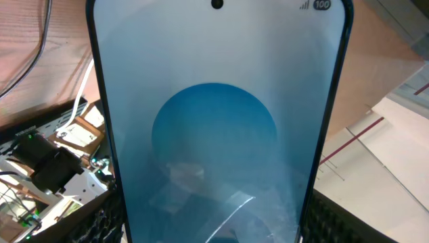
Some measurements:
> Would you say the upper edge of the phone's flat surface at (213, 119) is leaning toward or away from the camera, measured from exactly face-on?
toward
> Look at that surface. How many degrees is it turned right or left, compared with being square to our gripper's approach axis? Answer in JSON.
{"direction": "left", "degrees": 1}
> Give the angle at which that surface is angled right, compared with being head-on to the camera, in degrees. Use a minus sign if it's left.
-1
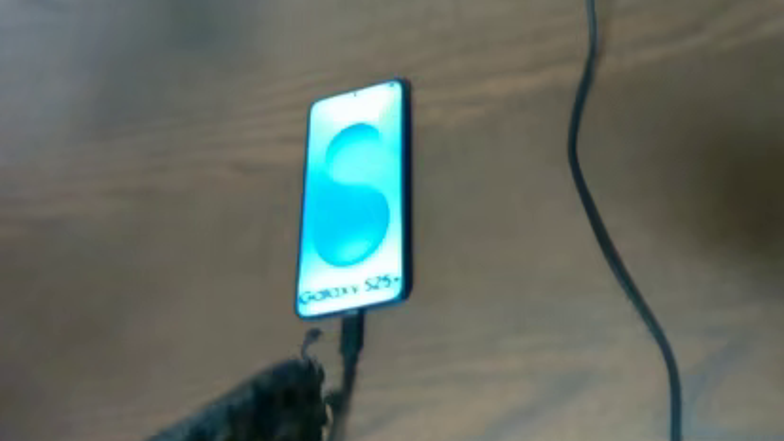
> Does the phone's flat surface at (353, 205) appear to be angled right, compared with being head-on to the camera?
no
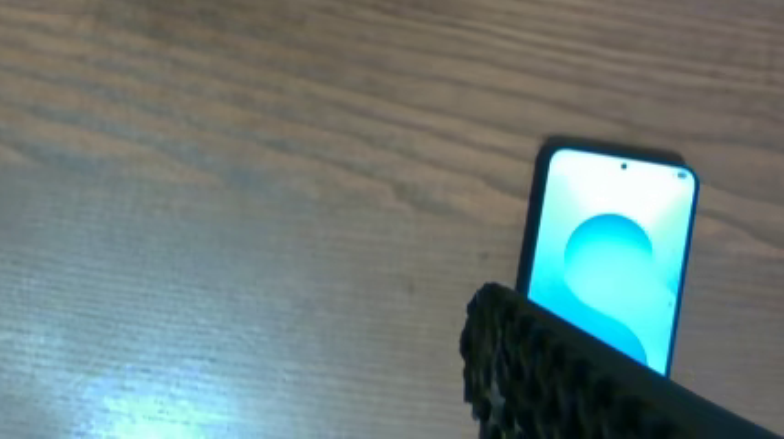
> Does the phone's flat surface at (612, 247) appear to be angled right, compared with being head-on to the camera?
yes
